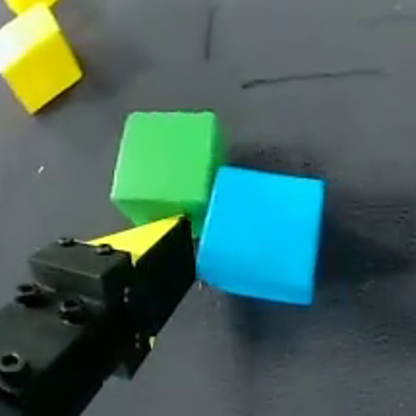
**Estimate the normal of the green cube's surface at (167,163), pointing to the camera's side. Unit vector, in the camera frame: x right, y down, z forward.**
(-0.19, -0.39, -0.90)

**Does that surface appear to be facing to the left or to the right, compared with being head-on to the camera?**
Left.

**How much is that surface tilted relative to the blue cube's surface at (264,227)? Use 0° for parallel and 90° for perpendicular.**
2 degrees.

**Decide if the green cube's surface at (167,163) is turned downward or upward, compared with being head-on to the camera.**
Up.

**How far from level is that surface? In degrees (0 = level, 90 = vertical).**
2 degrees.

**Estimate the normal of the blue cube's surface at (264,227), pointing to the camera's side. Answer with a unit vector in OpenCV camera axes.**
(-0.19, -0.35, -0.92)

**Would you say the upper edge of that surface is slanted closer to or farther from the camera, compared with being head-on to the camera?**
Farther.

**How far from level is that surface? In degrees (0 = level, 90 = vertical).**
1 degree.

